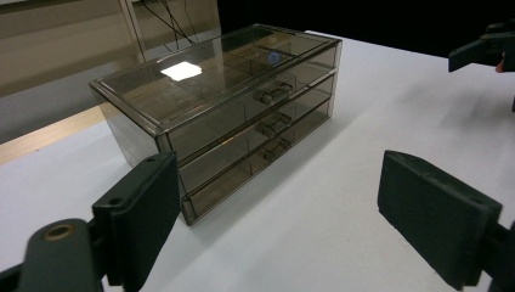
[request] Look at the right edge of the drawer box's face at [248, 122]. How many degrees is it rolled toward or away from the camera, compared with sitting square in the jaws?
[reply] Away by 45 degrees.
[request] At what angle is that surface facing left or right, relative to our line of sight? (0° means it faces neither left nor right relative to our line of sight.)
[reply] Right by 47 degrees.
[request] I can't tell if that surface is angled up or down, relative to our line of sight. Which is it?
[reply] Down.
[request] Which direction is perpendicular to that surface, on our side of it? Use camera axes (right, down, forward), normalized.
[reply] [0.71, 0.39, -0.59]
